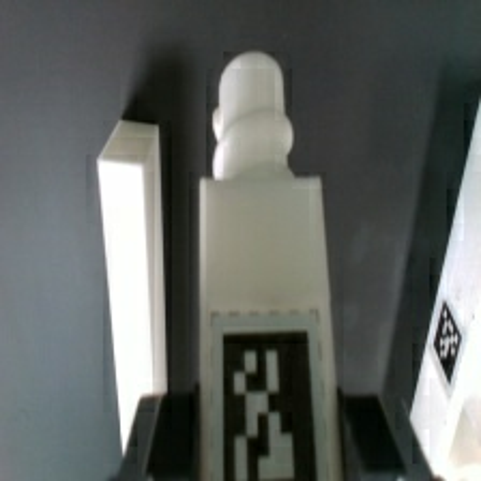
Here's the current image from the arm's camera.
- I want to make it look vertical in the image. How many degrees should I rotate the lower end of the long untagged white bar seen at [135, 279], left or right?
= Turn it left by 3°.
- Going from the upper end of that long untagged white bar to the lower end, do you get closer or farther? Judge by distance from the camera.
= Farther.
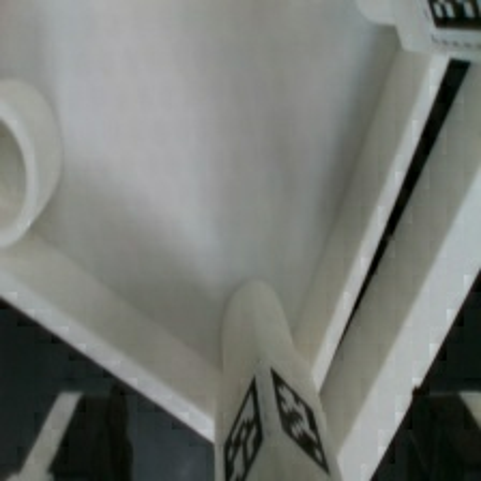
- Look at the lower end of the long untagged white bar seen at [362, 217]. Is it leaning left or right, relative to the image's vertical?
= Left.
